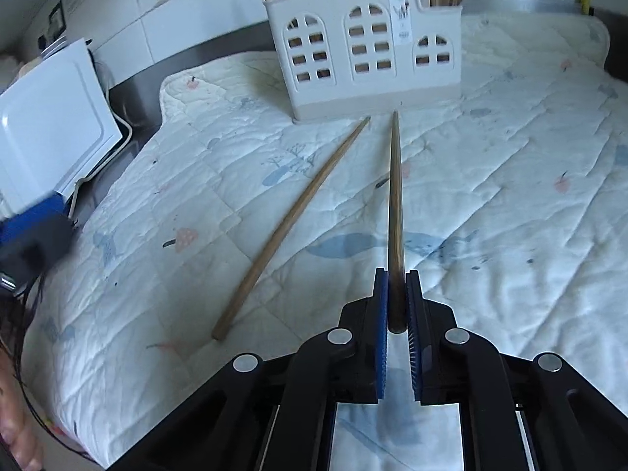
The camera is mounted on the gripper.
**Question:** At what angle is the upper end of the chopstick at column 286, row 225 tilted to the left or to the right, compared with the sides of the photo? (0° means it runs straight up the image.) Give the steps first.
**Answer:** Ends: upper column 368, row 116; lower column 214, row 338
Result: right by 35 degrees

